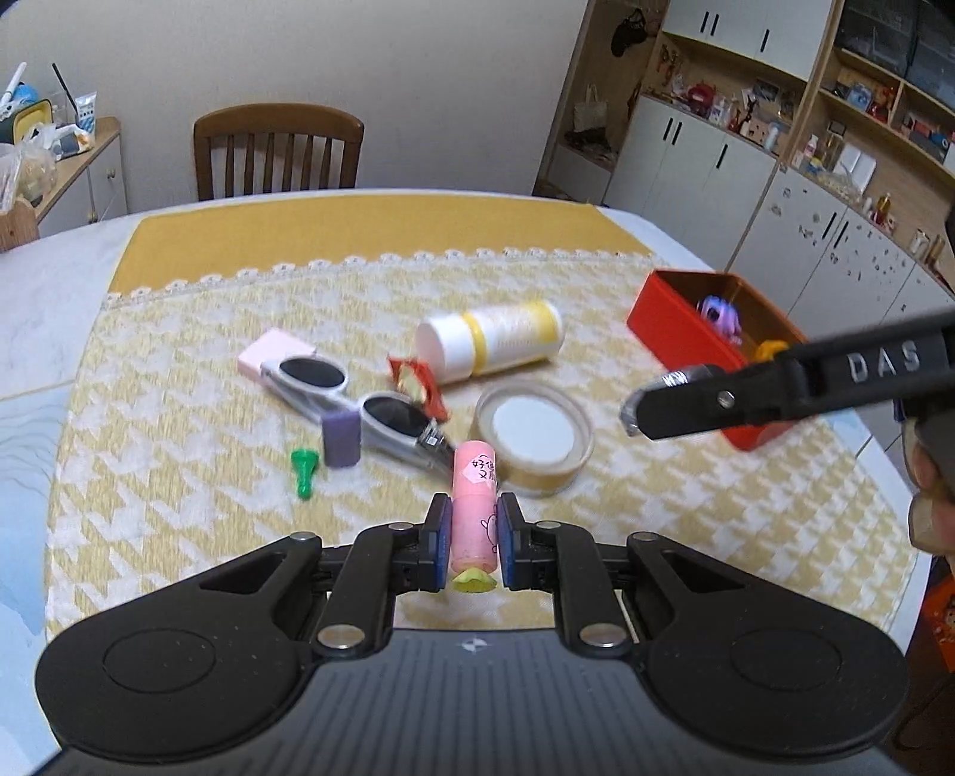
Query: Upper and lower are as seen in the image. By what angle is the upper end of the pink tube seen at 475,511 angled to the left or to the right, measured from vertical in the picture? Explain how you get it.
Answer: Ends: upper 474,440; lower 475,582
Result: 0 deg
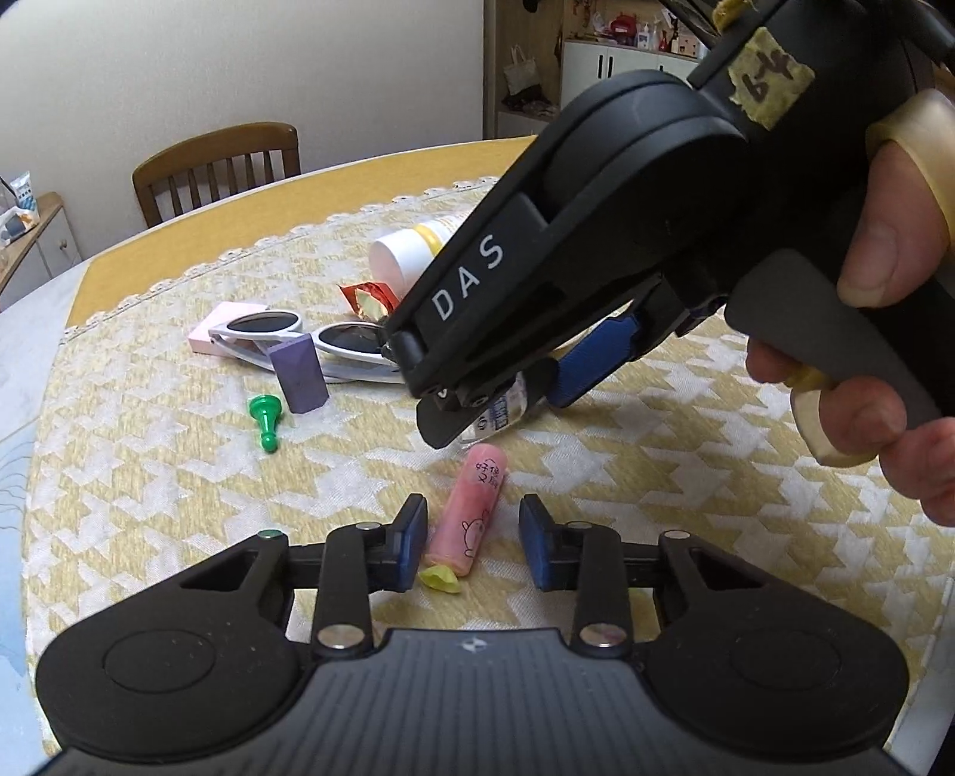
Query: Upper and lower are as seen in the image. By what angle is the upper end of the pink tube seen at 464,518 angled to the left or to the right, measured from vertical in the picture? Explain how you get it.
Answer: Ends: upper 494,446; lower 434,590
Result: 23 deg right
